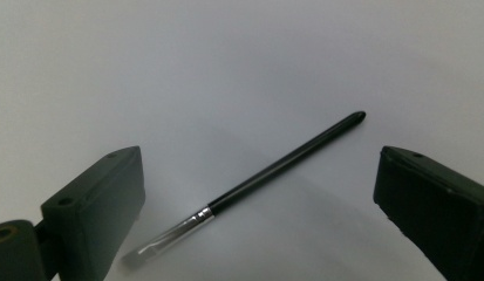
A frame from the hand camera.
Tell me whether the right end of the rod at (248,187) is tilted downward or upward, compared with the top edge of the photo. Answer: Up
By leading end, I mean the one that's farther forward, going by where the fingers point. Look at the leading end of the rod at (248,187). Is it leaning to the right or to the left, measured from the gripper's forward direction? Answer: Right
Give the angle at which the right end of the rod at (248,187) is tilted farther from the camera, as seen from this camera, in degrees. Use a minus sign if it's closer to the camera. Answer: 5
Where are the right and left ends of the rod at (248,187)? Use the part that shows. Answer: (364,112) and (124,265)
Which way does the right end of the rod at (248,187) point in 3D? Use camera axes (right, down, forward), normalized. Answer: [0.85, -0.52, 0.14]
